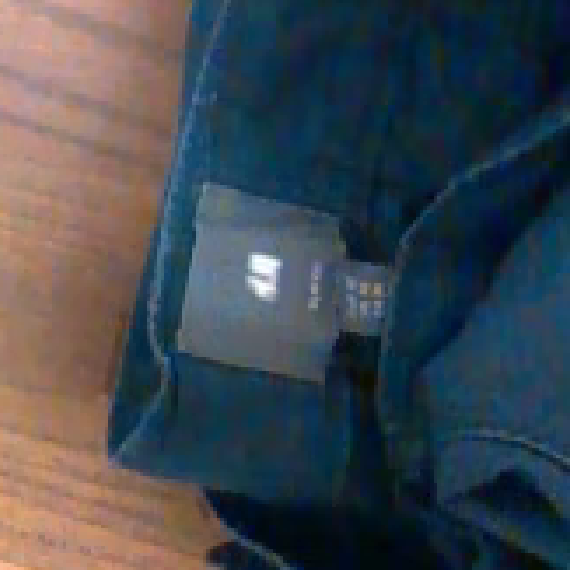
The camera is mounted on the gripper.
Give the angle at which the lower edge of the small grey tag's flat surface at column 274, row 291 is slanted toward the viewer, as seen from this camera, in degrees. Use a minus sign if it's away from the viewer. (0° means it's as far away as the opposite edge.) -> 25
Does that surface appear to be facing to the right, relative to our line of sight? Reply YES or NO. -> YES
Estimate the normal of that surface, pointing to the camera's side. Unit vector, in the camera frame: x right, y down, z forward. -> [0.39, -0.39, -0.83]
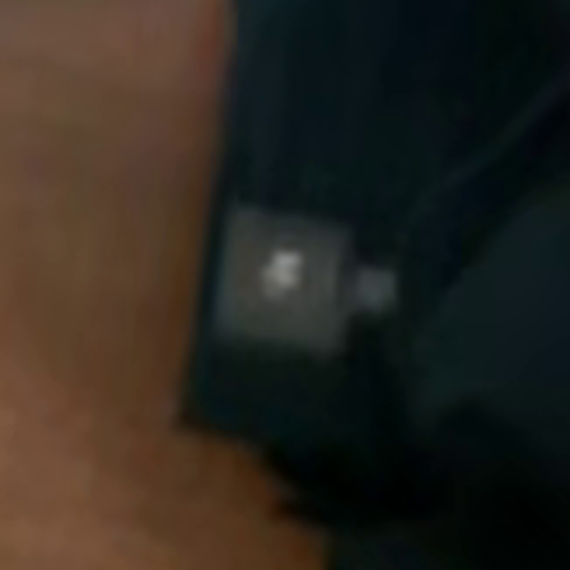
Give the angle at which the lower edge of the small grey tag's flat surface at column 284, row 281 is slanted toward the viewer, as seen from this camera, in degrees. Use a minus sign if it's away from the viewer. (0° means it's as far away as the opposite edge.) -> 30
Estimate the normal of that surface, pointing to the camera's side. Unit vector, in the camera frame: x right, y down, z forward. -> [0.19, -0.49, -0.85]
